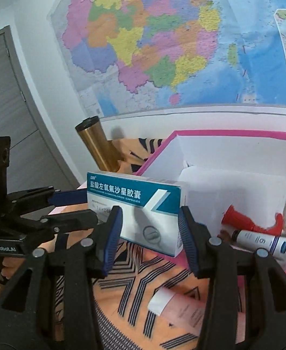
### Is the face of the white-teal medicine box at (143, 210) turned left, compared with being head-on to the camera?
yes

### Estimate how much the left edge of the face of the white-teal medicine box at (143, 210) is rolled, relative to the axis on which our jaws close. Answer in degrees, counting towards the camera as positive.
-30

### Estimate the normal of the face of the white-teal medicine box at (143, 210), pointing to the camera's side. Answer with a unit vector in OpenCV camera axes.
[-0.53, 0.02, -0.84]

